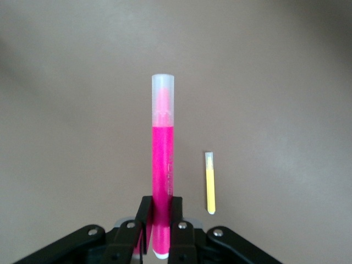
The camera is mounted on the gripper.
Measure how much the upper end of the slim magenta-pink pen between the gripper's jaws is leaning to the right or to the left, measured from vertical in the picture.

1° to the right

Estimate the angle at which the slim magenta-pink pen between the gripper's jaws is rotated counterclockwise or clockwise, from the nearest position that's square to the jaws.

2° clockwise

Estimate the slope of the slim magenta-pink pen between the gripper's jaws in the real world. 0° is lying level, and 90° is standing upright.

5°

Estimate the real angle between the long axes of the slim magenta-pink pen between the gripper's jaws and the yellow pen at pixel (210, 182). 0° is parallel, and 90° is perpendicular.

7°

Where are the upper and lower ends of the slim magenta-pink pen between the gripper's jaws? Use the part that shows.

(164, 74) and (161, 258)

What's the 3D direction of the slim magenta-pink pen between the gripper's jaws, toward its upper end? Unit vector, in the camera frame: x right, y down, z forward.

[0.02, -1.00, -0.06]

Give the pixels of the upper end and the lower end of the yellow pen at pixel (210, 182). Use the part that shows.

(209, 152) and (211, 214)

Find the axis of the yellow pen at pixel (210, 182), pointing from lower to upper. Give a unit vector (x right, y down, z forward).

[-0.07, -0.99, -0.15]

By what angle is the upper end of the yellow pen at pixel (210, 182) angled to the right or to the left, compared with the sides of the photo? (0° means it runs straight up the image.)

2° to the left

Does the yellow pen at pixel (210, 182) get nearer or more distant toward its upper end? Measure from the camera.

nearer

